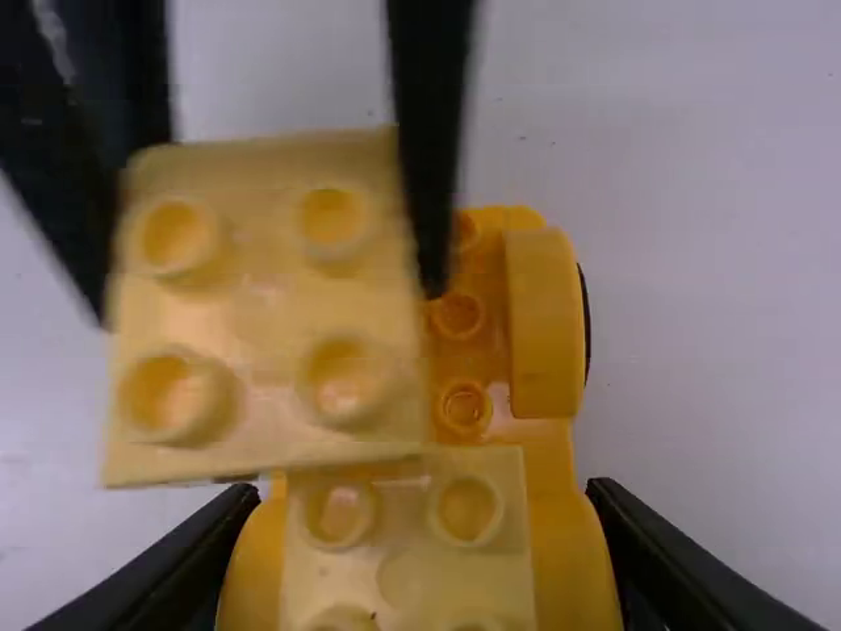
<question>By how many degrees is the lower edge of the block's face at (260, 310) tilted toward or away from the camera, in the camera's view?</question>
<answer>15 degrees toward</answer>
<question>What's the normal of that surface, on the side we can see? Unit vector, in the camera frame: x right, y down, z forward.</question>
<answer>x=0.01, y=-0.25, z=-0.97</answer>
